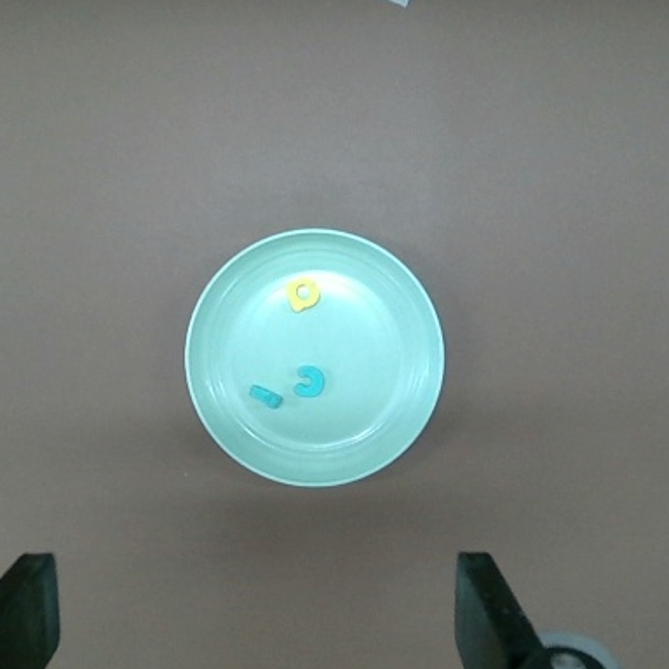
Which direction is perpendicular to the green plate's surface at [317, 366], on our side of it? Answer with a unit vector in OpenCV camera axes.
x=0.01, y=0.06, z=-1.00
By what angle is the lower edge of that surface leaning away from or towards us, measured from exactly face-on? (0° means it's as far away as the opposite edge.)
6 degrees away
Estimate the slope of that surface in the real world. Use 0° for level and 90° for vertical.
0 degrees
